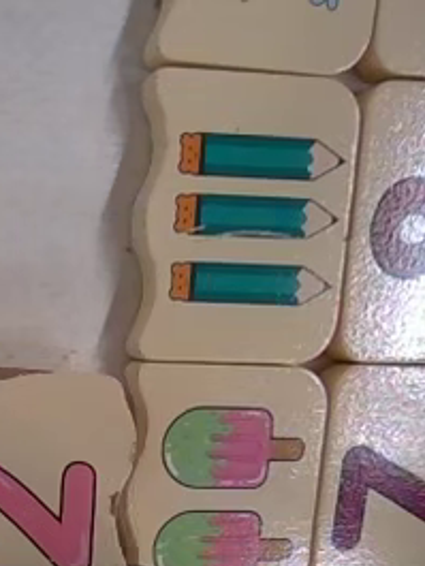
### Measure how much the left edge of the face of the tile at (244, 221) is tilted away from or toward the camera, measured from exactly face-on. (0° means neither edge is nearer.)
toward the camera by 26°

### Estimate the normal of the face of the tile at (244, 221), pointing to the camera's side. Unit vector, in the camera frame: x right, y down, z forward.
x=0.40, y=-0.03, z=-0.92

